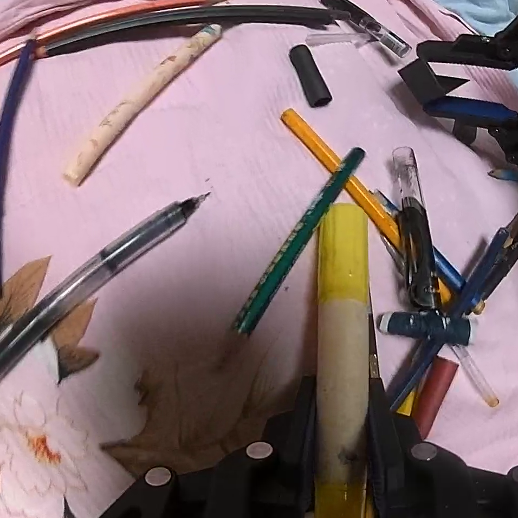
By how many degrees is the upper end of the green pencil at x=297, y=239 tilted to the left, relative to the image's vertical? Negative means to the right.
-33
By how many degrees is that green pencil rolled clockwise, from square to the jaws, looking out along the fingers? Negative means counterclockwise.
32
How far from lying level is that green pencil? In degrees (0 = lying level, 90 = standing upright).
0 degrees.
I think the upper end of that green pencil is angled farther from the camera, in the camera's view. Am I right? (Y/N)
Y
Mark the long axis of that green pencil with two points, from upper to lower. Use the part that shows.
x=360, y=148 and x=239, y=333
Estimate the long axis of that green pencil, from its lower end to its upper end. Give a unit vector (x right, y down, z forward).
[0.52, -0.77, 0.37]
